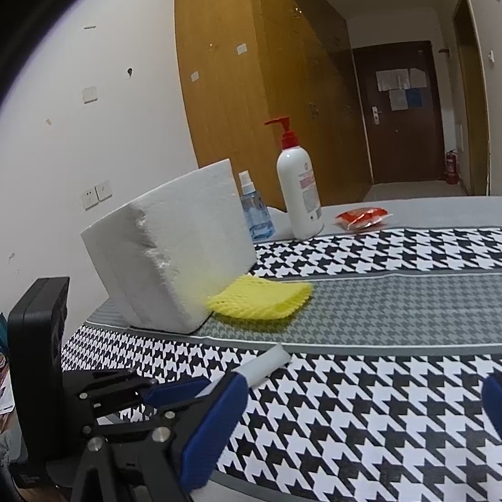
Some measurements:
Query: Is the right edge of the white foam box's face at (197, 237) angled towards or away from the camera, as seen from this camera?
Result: Away from the camera
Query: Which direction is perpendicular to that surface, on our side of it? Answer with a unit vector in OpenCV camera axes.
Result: (0.80, -0.08, -0.59)
